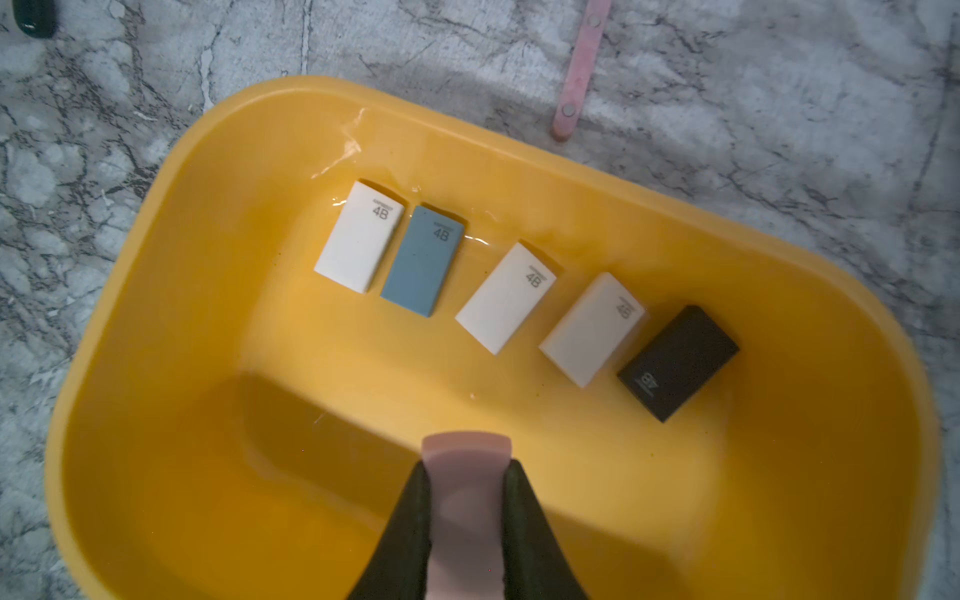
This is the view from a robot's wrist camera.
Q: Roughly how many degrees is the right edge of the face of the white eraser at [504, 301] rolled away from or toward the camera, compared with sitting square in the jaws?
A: 2° away.
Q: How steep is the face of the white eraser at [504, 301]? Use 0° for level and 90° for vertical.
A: 9°.
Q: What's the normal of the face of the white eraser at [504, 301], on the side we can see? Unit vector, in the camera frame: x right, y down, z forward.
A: (0.06, 0.04, -1.00)
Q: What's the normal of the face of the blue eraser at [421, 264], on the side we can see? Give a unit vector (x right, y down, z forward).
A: (0.04, 0.04, -1.00)
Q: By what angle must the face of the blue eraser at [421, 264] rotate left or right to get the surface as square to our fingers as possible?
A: 0°.
